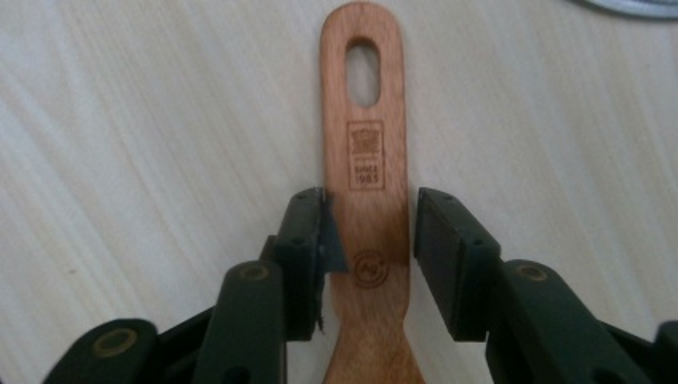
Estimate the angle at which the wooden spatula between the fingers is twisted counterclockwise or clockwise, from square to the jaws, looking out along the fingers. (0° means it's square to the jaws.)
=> 2° counterclockwise
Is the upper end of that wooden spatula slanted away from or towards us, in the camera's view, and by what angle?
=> 2° towards us
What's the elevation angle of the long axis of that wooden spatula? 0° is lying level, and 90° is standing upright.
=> 5°
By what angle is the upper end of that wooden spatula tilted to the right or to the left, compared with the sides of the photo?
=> 2° to the left
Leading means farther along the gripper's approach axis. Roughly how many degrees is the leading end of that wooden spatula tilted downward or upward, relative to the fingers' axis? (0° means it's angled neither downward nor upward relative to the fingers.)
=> 73° upward
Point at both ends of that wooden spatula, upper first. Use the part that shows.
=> (361,3) and (373,383)
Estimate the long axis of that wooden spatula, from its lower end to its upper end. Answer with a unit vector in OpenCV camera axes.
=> [-0.03, -1.00, -0.02]
